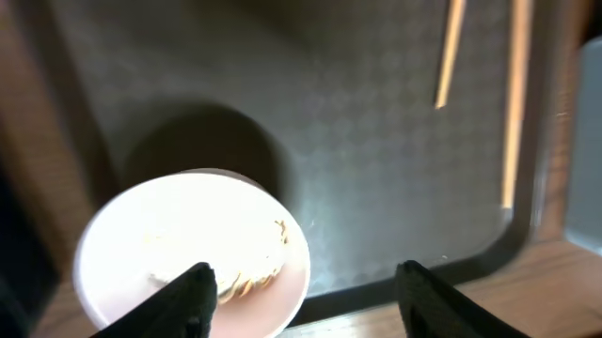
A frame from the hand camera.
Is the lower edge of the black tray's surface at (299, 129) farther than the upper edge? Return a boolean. true
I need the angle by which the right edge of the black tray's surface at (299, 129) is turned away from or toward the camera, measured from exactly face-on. away by 8 degrees
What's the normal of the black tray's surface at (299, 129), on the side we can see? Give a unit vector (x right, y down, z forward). x=0.14, y=0.29, z=-0.95
